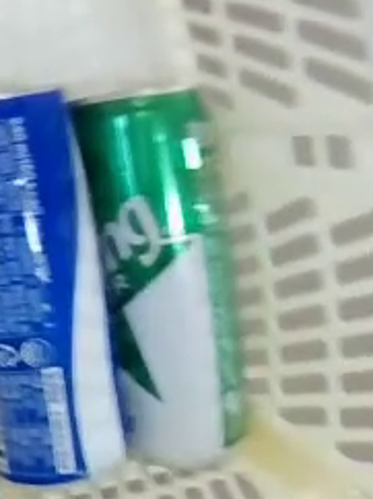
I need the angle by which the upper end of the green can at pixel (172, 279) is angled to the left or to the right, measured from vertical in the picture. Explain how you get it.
Ends: upper (137, 93); lower (192, 467)
Result: 8 deg to the left.

